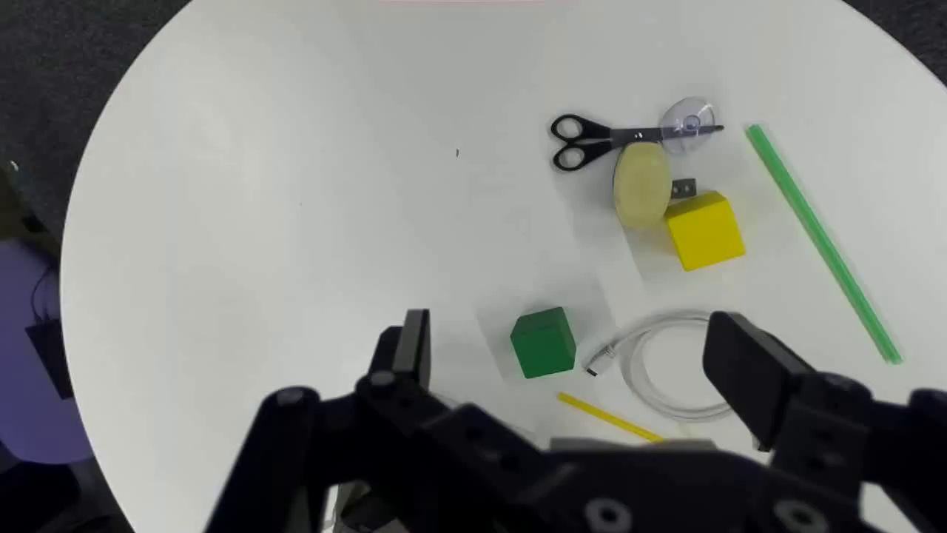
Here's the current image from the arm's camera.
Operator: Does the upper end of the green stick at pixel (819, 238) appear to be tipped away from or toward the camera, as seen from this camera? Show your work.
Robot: Ends: upper (750, 126); lower (897, 364)
Axis, lower to upper (right, down, forward): x=-0.58, y=-0.81, z=-0.12
Result: toward
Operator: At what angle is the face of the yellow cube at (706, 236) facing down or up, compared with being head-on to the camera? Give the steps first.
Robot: Normal (right, down, forward): x=-0.24, y=0.29, z=-0.93
Result: down by 14 degrees
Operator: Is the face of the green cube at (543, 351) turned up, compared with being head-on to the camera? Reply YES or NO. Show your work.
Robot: Normal (right, down, forward): x=-0.23, y=0.26, z=-0.94
Result: NO
